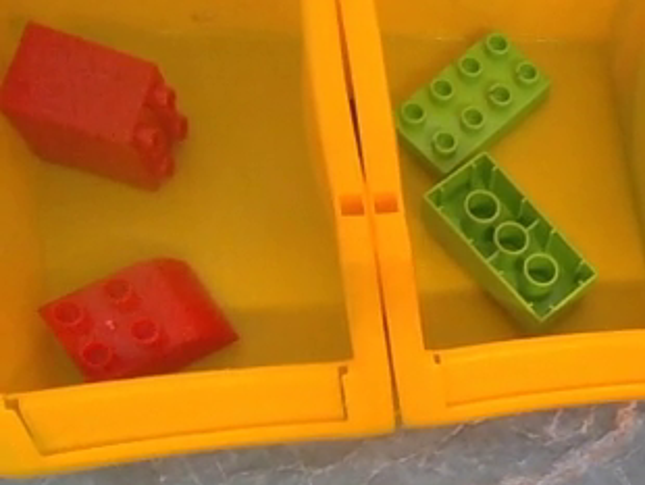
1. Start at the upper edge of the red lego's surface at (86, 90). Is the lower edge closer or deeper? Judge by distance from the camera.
Closer.
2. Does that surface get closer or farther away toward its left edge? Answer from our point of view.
Farther away.
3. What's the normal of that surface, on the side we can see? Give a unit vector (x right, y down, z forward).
(-0.09, -0.39, -0.92)
